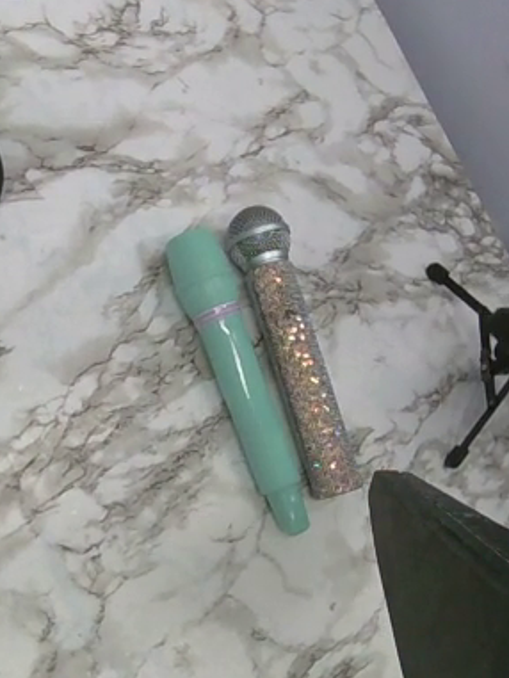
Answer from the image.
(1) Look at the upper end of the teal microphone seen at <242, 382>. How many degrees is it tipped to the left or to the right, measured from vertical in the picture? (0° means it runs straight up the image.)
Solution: left by 21°
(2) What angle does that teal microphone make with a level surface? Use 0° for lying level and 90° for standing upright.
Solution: 3°
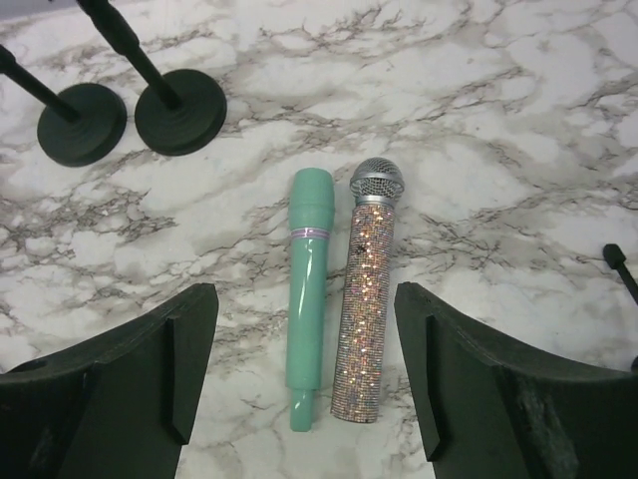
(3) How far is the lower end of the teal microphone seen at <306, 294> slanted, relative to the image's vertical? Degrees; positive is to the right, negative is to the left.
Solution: -3
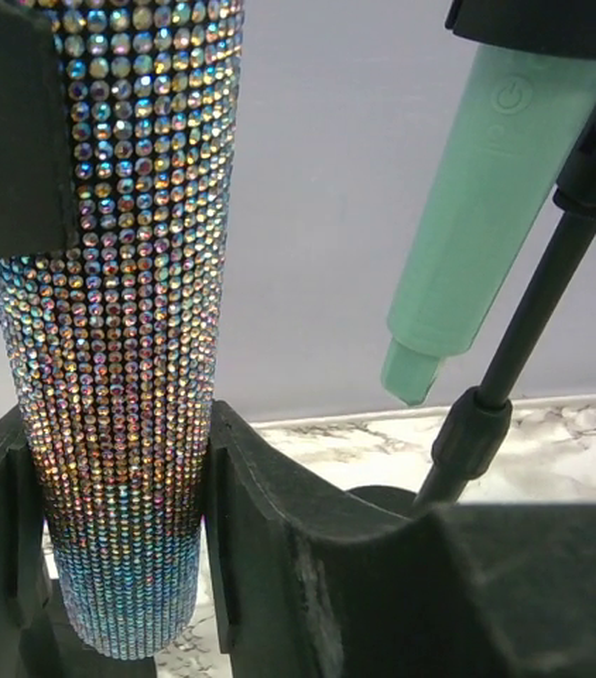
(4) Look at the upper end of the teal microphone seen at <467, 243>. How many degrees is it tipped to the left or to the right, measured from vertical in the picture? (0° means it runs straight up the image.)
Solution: right by 25°
